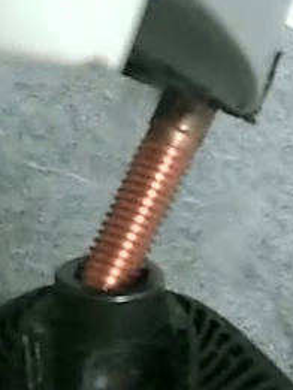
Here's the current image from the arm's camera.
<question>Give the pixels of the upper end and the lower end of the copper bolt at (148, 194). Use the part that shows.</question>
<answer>(196, 97) and (99, 291)</answer>
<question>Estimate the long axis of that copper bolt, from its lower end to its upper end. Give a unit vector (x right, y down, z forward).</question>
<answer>(0.45, -0.89, 0.06)</answer>
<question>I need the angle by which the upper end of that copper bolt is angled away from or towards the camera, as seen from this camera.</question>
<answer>Away from the camera by 4 deg</answer>
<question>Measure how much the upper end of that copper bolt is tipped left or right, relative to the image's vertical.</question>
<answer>Right by 27 deg</answer>
